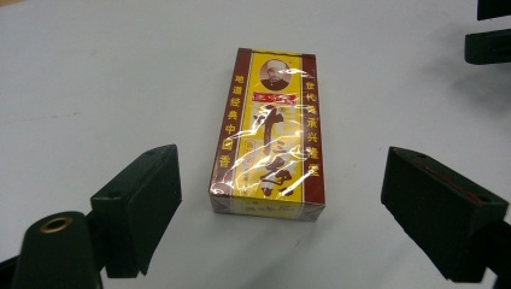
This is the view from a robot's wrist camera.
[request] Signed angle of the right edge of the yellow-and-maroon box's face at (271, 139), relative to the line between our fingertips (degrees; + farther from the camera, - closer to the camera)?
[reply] 2
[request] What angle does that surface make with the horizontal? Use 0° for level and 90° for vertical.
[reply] 0 degrees
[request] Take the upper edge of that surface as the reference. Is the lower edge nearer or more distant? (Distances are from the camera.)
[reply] nearer
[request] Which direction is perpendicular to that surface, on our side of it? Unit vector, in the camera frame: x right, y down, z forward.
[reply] x=0.04, y=-0.56, z=-0.83
